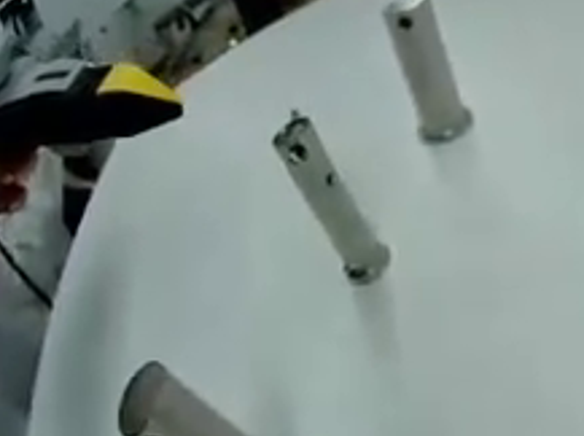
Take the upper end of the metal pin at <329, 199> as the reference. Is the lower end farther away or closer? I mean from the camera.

Farther away.

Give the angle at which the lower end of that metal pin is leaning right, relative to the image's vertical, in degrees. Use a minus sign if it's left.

31

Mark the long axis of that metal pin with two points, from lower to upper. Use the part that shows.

<378, 277> and <284, 119>

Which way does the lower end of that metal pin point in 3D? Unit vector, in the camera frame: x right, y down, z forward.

(0.52, 0.69, 0.50)

